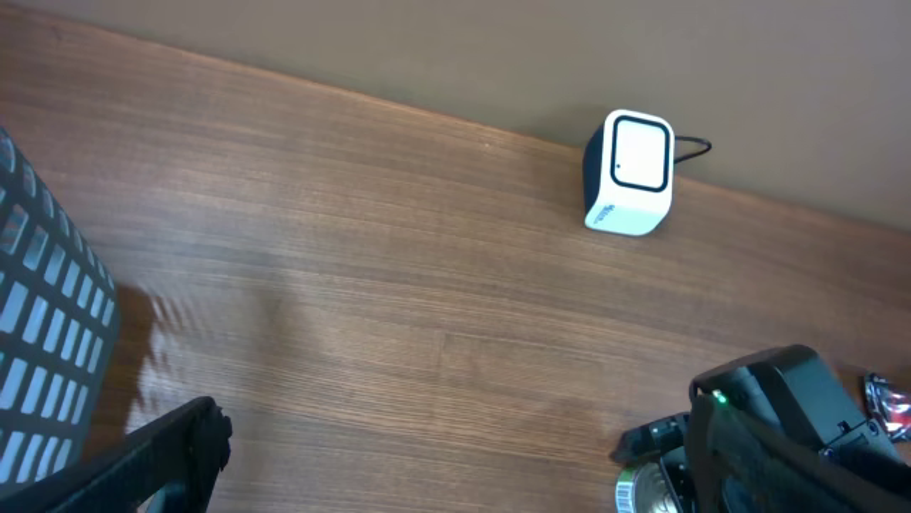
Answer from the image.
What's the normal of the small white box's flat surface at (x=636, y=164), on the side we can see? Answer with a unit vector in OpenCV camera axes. [0.16, -0.12, -0.98]
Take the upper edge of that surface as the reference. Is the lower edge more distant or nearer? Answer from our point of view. Nearer.
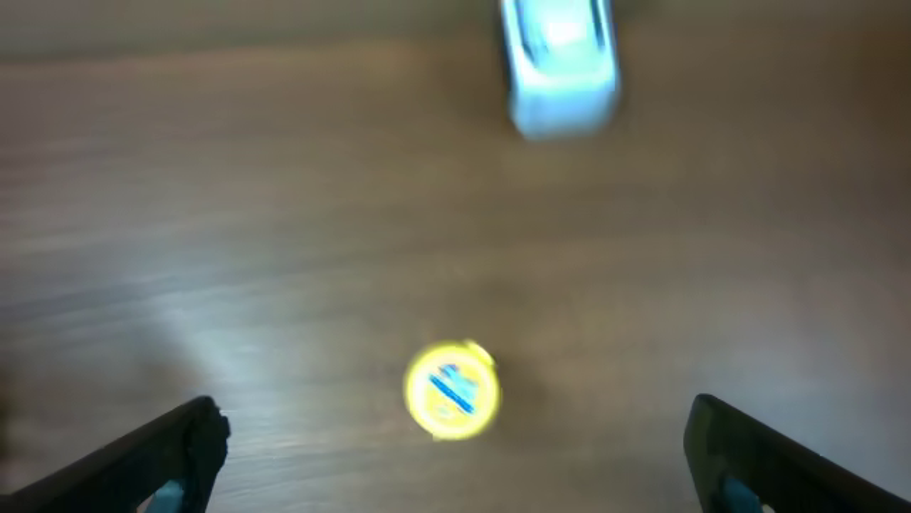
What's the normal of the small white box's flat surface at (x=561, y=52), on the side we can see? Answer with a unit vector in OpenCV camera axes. [0.09, 0.04, -0.99]
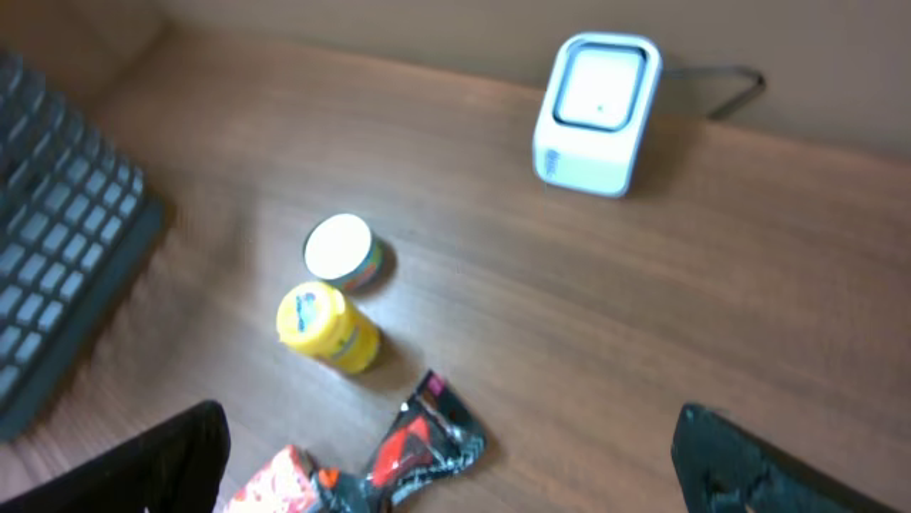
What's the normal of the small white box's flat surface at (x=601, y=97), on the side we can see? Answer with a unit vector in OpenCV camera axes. [-0.34, -0.15, -0.93]
